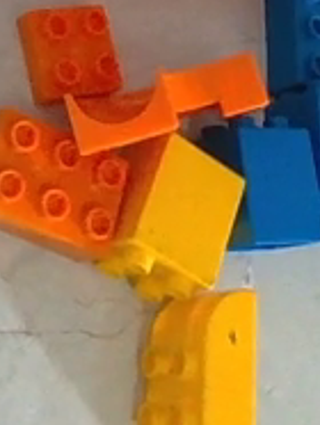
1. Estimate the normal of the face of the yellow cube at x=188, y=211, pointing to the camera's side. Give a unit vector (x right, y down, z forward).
[0.54, -0.13, -0.83]
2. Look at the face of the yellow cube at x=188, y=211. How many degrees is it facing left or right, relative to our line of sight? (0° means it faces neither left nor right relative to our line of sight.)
Right by 35 deg.
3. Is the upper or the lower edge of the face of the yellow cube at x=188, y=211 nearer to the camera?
Lower.
